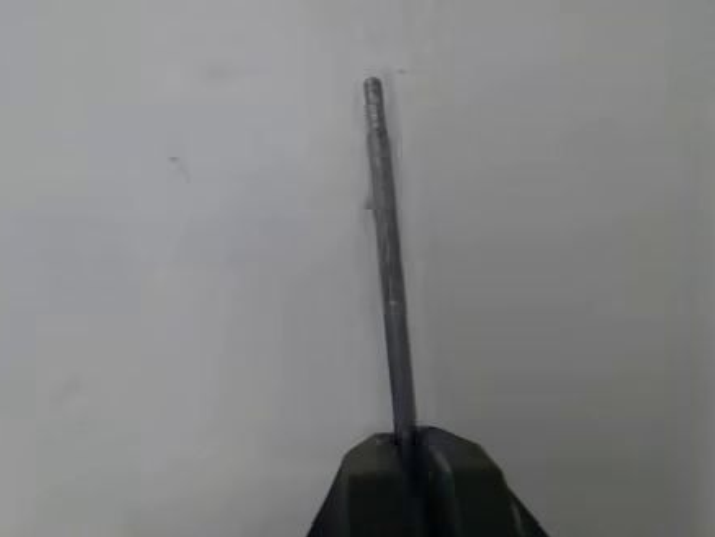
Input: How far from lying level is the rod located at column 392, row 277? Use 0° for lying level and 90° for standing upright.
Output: 3°
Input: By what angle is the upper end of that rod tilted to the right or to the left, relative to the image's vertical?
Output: Left by 6°
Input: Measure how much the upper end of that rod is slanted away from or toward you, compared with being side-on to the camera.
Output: Away by 7°
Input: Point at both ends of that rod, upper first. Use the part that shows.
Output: column 372, row 77 and column 409, row 460
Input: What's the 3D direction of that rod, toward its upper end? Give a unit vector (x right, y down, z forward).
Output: [-0.10, -0.99, 0.13]
